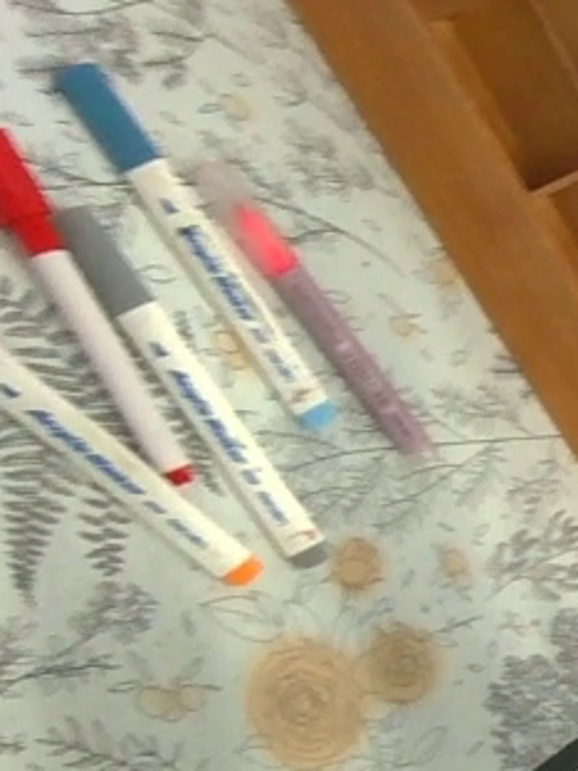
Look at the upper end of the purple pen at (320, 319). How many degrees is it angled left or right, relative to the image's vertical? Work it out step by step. Ends: upper (201, 164); lower (424, 454)
Result: Left by 38°.
